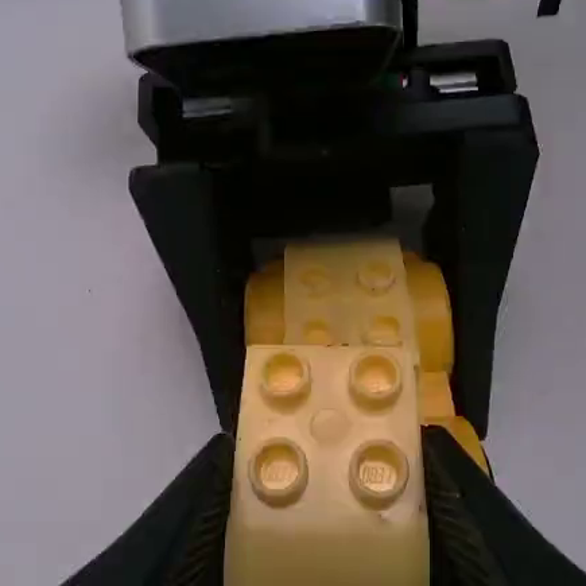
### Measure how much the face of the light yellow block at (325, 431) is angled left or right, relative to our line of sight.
3° left

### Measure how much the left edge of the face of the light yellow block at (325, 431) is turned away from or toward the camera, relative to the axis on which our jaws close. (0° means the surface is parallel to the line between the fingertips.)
2° away from the camera

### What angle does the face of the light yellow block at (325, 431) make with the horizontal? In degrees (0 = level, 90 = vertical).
1°

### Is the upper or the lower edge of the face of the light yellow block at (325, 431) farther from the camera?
the upper edge

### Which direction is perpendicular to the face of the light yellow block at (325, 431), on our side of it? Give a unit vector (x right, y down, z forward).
[-0.10, -0.57, -0.82]

